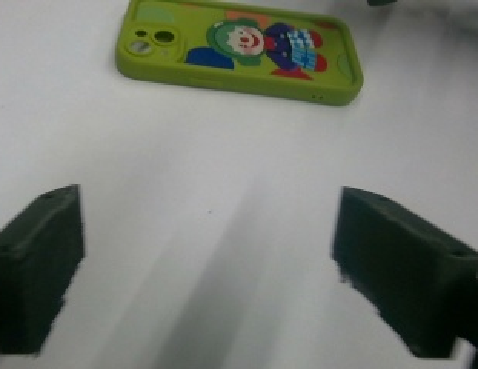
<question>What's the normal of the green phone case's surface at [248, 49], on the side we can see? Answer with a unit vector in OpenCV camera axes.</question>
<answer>[0.25, -0.52, -0.81]</answer>
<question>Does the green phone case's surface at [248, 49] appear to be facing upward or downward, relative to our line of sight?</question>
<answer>Up</answer>
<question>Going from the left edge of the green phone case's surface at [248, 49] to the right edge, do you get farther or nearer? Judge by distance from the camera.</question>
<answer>Farther</answer>
